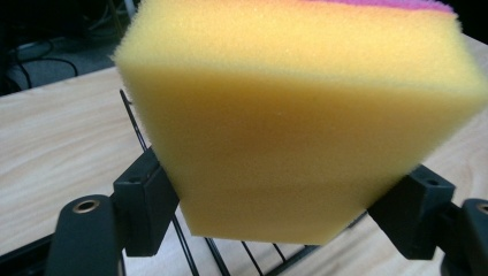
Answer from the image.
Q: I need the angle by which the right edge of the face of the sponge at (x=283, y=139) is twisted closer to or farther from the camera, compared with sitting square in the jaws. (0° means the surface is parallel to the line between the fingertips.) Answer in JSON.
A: {"direction": "closer", "degrees": 4}
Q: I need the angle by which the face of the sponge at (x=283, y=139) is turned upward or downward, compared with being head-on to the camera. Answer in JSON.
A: {"direction": "down", "degrees": 53}
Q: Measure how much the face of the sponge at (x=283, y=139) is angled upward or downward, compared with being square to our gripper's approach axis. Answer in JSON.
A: {"direction": "down", "degrees": 35}
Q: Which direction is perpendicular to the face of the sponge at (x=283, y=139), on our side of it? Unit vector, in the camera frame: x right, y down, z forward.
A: (-0.07, 0.79, -0.60)
